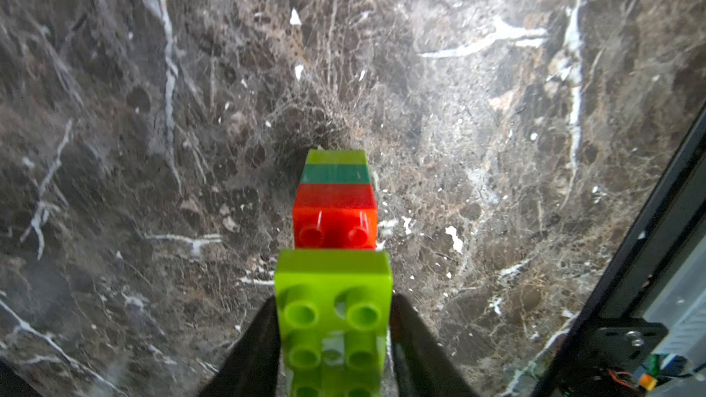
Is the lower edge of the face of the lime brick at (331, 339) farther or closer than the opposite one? Farther.
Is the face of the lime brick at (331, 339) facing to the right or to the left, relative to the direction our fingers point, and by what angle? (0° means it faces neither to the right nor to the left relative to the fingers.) Left by 2 degrees.
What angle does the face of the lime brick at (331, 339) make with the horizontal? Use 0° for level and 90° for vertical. 10 degrees.
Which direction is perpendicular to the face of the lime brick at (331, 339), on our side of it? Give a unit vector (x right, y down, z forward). (0.04, 0.43, -0.90)
